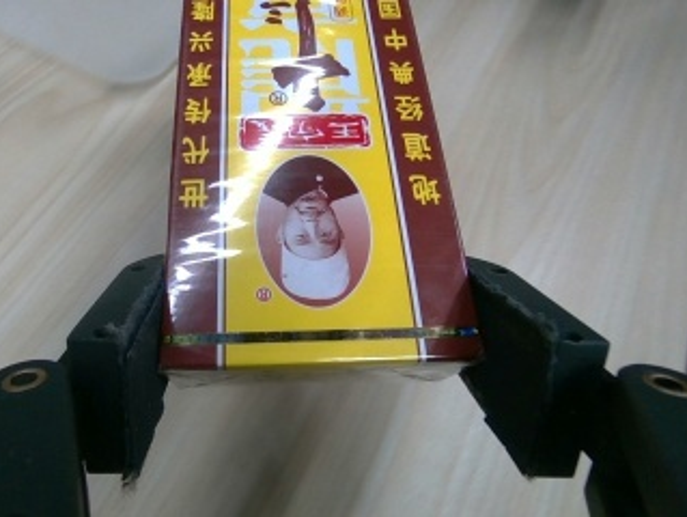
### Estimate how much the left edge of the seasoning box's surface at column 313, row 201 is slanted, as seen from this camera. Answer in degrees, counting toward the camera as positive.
6

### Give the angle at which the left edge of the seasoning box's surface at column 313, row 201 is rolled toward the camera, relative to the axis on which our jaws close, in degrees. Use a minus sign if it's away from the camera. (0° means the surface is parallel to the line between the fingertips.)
1

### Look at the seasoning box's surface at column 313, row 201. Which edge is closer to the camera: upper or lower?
Lower

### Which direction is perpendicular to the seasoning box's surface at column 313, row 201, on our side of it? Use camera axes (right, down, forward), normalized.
[0.16, -0.39, -0.91]

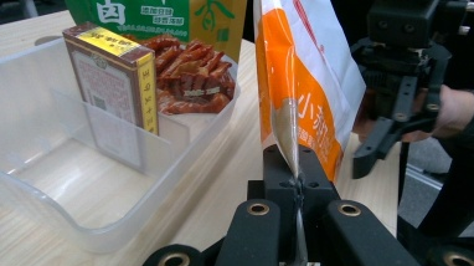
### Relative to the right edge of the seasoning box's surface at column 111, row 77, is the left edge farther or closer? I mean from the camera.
Farther

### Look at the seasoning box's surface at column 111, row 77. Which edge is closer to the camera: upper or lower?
Upper

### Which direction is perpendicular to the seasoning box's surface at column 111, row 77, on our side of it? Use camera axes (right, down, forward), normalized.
[-0.42, 0.59, -0.69]

